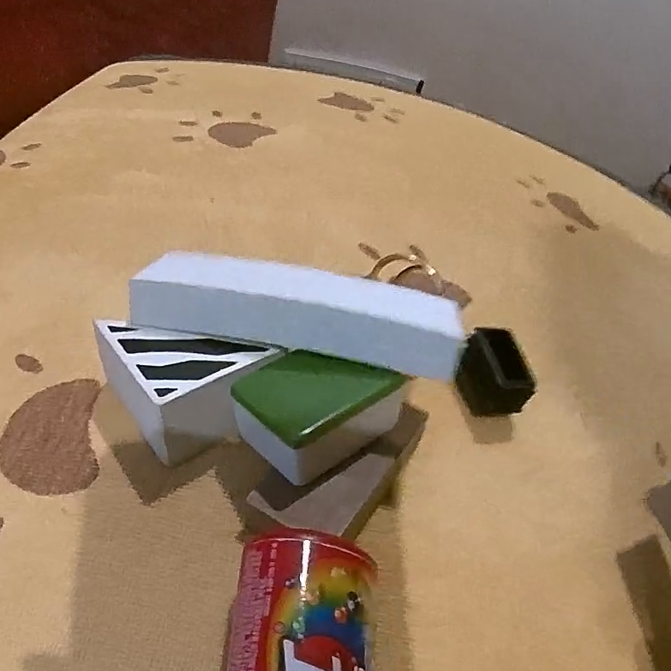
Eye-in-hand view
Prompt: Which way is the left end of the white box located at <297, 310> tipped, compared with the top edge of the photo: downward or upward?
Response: Up

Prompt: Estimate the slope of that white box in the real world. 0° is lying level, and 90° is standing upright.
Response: 3 deg

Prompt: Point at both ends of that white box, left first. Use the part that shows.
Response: <130, 284> and <462, 352>

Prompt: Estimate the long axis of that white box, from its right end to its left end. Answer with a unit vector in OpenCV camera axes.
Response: x=-0.97, y=-0.23, z=0.02

